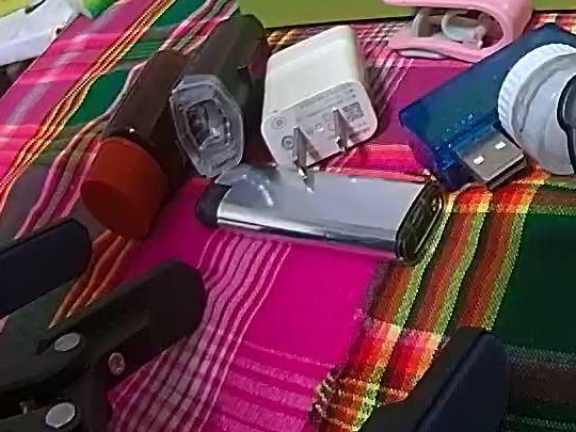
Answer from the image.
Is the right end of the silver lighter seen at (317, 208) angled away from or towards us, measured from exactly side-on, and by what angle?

Towards by 43 degrees.

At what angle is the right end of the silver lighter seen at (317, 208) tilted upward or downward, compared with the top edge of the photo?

Down by 8 degrees.

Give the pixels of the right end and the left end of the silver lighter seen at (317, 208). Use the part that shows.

(437, 224) and (200, 189)

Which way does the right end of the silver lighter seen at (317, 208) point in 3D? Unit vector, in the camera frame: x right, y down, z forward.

(0.71, 0.10, -0.70)

